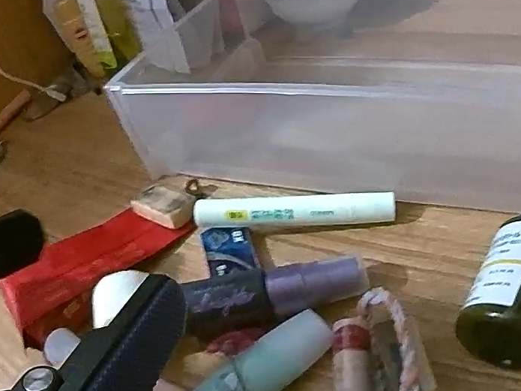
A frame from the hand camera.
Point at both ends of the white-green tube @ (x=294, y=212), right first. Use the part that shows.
(x=396, y=208) and (x=192, y=213)

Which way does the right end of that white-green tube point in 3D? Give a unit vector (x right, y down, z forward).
x=0.97, y=-0.03, z=-0.23

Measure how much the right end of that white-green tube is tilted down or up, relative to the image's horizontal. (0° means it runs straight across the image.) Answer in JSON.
{"direction": "up", "degrees": 1}

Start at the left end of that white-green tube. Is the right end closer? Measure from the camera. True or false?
True.

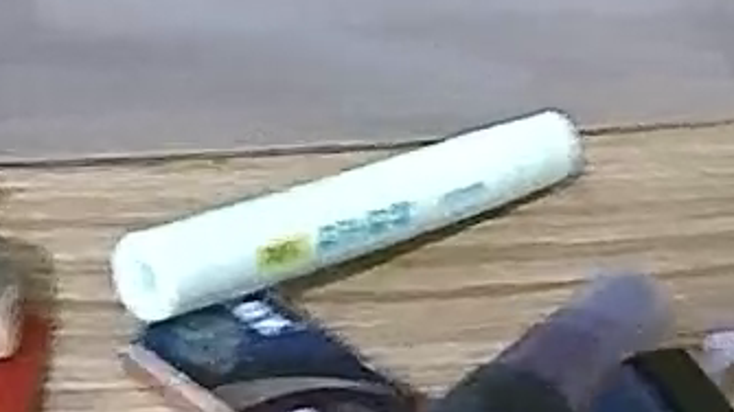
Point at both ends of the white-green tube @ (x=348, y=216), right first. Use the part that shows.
(x=578, y=137) and (x=115, y=288)

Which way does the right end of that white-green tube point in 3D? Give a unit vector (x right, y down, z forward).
x=0.72, y=-0.23, z=0.65

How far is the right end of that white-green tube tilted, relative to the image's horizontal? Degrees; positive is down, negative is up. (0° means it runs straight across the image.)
-18

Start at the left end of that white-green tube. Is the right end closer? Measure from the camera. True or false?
False.

